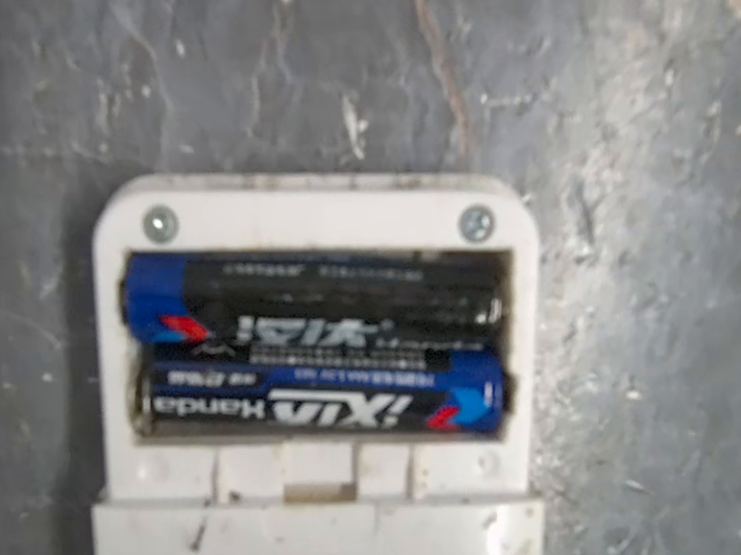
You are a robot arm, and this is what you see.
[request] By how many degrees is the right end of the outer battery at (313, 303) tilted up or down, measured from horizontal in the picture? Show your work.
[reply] Ends: right (503, 304); left (123, 302)
Result: 0°.
